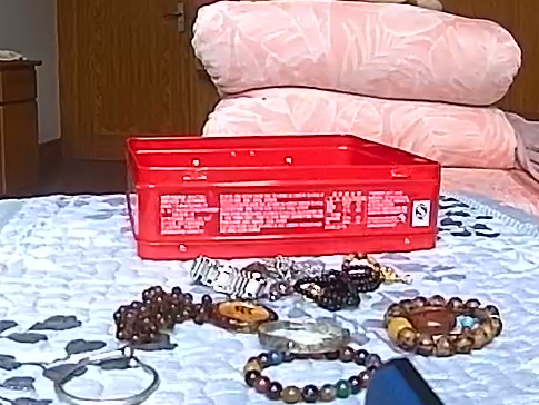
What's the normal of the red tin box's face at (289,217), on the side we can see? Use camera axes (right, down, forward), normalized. [0.24, 0.19, -0.95]
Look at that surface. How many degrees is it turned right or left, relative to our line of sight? 16 degrees right.
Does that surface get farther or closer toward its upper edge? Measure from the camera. Closer.
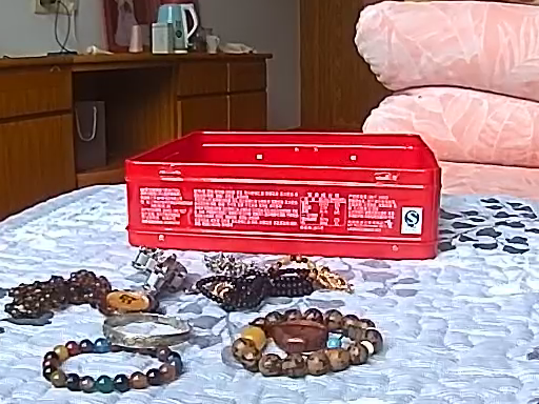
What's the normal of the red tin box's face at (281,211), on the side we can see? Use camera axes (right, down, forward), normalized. [-0.15, 0.21, -0.97]
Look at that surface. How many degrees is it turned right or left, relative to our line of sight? 8 degrees left.
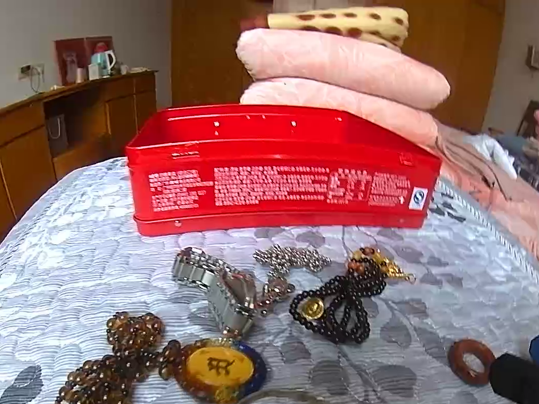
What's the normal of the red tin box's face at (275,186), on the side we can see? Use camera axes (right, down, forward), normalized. [0.19, 0.40, -0.89]
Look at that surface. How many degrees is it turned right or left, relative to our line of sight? 13 degrees right.
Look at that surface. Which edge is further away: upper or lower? Lower.
